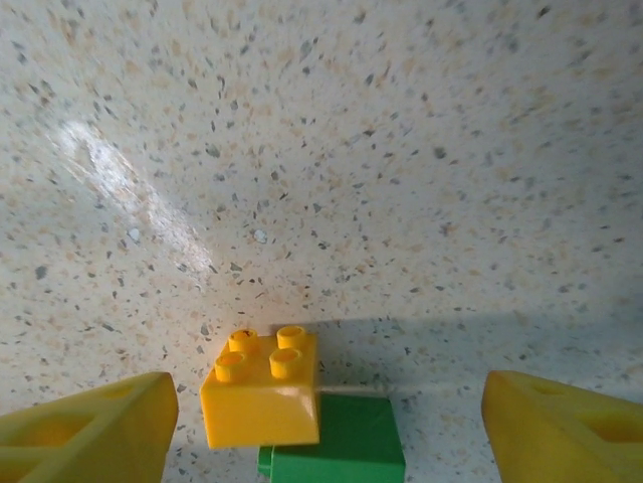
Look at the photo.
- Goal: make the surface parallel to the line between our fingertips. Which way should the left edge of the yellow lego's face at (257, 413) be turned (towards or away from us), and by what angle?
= turn it 2° towards us
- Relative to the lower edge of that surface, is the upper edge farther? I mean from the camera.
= no
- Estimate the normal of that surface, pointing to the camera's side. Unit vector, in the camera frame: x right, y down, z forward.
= x=-0.05, y=0.17, z=-0.98
